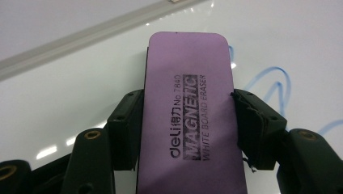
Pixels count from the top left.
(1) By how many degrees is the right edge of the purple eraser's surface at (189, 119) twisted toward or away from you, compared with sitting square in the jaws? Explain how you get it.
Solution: Normal (right, down, forward): x=0.01, y=-0.38, z=-0.92
Line between the fingertips: x=1.00, y=0.00, z=0.00
Result: 1° away
